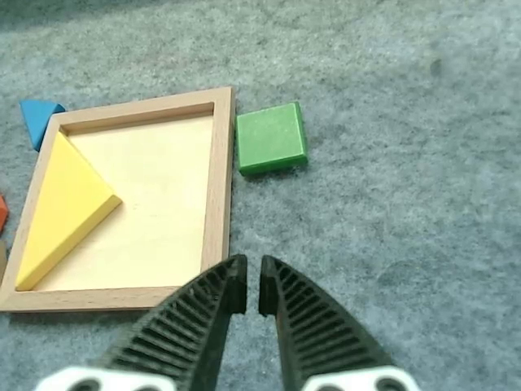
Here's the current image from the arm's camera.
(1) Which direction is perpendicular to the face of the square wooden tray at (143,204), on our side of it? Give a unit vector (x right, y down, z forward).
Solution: [-0.24, -0.40, -0.88]
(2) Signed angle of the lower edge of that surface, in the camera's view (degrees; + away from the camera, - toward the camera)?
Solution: -26
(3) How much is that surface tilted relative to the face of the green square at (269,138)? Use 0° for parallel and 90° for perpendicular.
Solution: 2 degrees
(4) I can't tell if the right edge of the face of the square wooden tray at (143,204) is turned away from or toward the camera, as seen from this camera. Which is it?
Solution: Toward
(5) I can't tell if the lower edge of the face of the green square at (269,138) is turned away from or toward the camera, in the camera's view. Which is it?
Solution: Toward
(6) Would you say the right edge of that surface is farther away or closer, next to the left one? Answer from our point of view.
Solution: Closer
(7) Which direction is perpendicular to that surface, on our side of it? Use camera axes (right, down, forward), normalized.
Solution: [-0.27, -0.39, -0.88]
